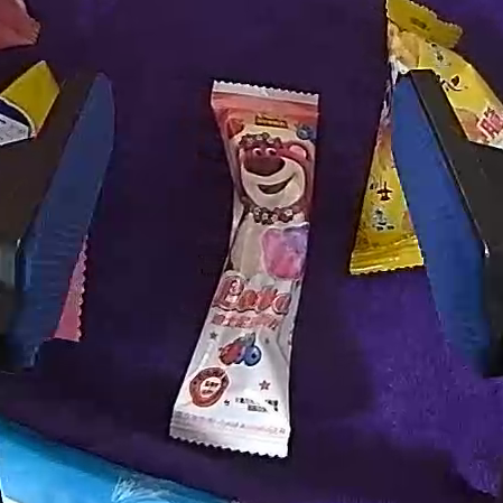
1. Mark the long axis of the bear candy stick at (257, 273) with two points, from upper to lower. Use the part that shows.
(286, 88) and (225, 453)
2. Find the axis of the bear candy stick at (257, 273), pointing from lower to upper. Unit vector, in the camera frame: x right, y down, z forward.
(0.16, -0.97, 0.18)
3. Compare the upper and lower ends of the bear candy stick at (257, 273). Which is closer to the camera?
the lower end
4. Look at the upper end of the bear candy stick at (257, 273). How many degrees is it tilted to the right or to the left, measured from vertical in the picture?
10 degrees to the right
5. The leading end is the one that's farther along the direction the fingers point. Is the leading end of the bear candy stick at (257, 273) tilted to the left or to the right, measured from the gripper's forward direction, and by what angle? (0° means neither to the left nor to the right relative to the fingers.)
11 degrees to the right
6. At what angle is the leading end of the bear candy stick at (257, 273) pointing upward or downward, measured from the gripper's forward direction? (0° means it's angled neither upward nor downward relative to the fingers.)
36 degrees upward
